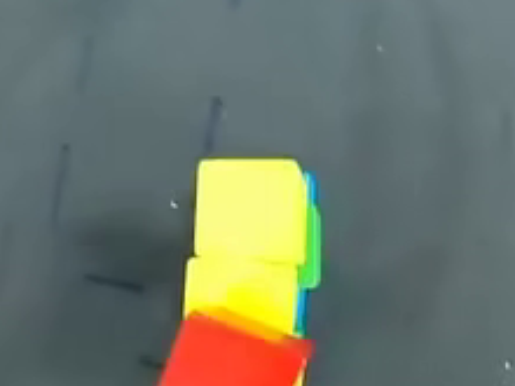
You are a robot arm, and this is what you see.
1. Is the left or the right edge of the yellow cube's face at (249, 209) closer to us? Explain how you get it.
Normal (right, down, forward): [-0.13, -0.19, -0.97]
Result: right
